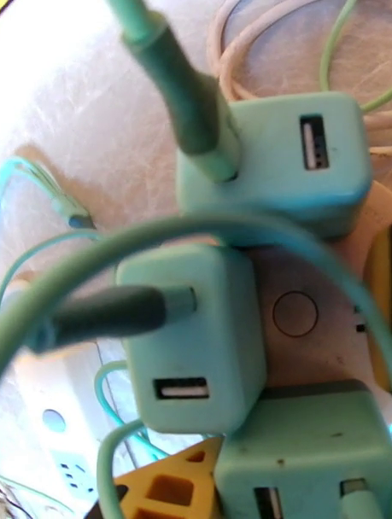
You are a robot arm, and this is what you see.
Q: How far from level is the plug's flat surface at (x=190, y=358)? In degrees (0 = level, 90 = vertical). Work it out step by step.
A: Normal (right, down, forward): (-0.25, -0.11, -0.96)
Up: (-0.40, 0.01, -0.92)
Result: 12 degrees
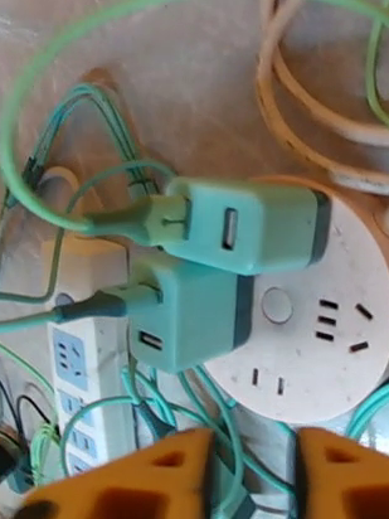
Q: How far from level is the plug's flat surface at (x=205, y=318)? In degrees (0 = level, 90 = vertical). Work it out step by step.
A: Normal (right, down, forward): (0.68, 0.30, -0.67)
Up: (-0.66, 0.15, -0.73)
Result: 85 degrees
